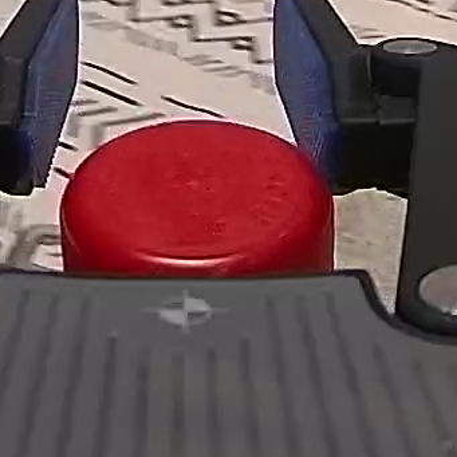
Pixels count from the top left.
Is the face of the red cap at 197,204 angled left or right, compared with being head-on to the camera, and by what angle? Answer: 6° left.
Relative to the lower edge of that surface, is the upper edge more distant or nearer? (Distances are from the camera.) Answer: More distant.
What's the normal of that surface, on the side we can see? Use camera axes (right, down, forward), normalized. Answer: (-0.06, -0.63, -0.78)
